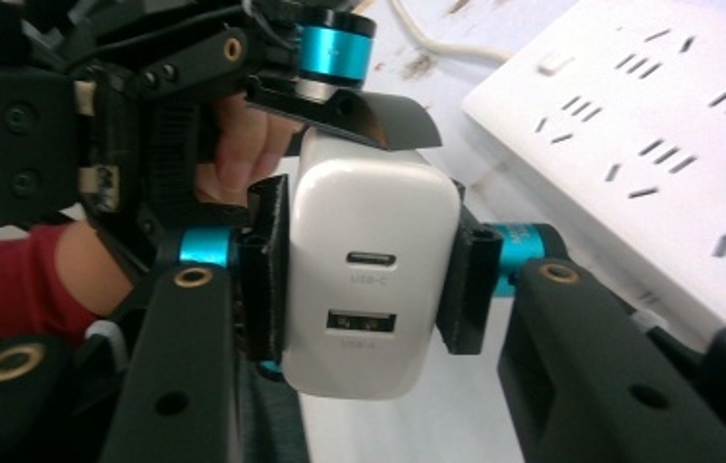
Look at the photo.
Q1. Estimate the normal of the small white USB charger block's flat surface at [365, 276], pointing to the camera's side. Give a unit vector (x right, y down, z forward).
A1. [0.08, 0.32, -0.94]

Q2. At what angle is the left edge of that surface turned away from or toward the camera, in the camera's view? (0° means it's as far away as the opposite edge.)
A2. 5 degrees toward

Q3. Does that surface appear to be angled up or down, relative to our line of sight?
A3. down

